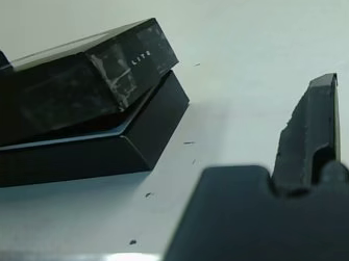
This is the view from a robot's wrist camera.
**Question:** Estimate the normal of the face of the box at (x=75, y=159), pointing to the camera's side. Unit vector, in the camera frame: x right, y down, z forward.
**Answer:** [-0.35, 0.64, -0.69]

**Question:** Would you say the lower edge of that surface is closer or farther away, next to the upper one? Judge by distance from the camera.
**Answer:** Farther away.

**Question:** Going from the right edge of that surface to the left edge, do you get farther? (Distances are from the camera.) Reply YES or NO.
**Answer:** YES

